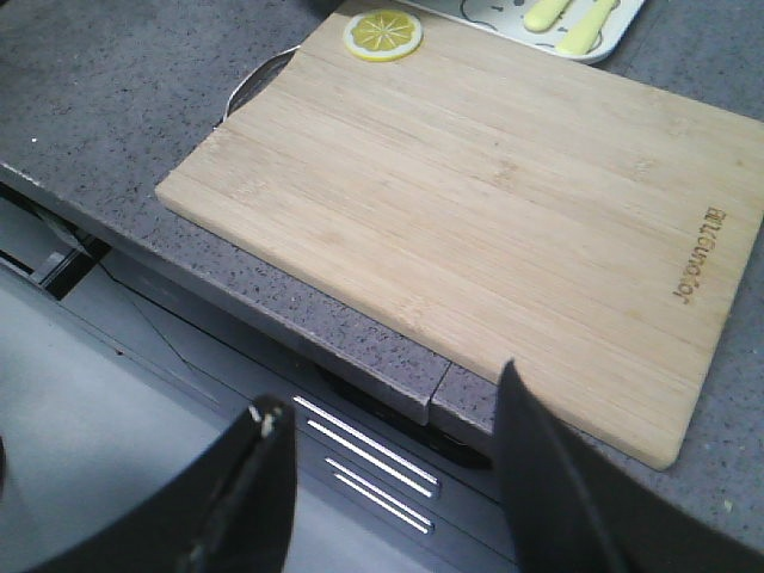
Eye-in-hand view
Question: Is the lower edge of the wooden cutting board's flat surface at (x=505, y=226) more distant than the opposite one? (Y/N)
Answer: N

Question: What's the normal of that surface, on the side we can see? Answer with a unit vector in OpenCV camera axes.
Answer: [-0.05, -0.50, -0.87]

